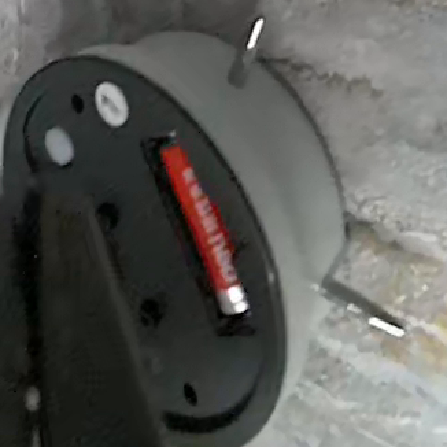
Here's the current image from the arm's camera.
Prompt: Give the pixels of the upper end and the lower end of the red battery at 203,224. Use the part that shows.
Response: 168,141 and 241,315

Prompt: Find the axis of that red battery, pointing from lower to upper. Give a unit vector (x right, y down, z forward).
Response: (-0.41, -0.88, -0.23)

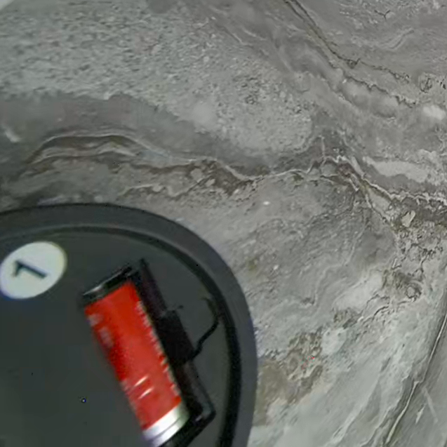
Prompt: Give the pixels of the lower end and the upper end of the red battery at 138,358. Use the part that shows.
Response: 172,437 and 105,281

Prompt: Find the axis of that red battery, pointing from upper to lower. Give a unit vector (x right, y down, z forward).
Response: (0.41, 0.91, 0.10)

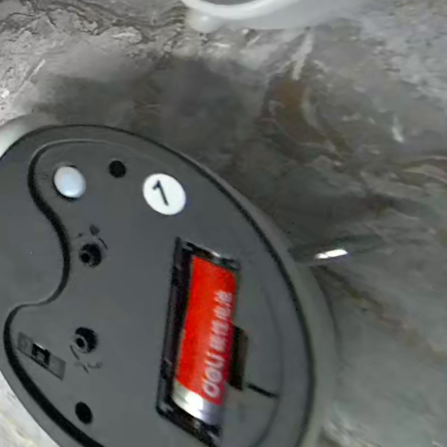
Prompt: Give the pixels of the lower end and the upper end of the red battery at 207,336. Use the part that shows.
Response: 197,419 and 217,259

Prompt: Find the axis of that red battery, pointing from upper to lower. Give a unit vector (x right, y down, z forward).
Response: (-0.22, 0.97, 0.11)

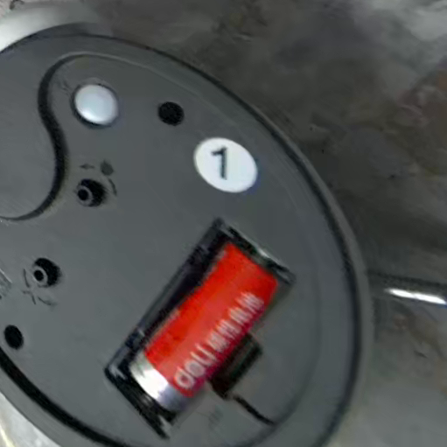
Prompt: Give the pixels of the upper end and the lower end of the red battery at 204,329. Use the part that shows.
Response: 258,259 and 150,399

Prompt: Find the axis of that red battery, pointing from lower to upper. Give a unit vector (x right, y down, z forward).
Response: (0.56, -0.80, -0.22)

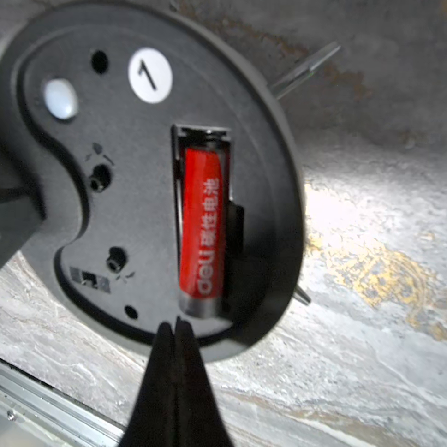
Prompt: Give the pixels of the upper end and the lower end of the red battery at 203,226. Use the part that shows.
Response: 203,143 and 202,317

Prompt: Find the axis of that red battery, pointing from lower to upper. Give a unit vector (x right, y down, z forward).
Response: (0.03, -0.92, -0.40)

